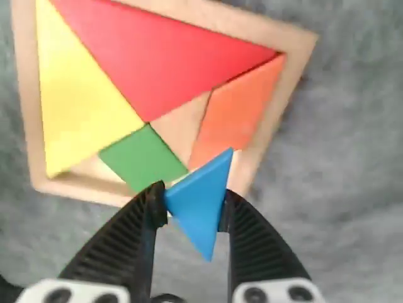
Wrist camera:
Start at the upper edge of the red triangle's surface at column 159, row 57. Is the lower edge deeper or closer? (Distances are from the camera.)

Deeper

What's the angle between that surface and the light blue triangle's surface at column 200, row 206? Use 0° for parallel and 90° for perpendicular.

14°

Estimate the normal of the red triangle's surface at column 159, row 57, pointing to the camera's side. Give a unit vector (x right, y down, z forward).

[-0.03, 0.56, -0.83]

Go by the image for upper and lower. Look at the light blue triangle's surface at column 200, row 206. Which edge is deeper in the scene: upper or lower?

The lower edge

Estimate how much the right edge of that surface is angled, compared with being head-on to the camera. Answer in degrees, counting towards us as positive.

1

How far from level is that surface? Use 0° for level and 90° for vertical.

15°

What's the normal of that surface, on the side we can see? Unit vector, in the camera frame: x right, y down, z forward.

[-0.01, 0.34, -0.94]

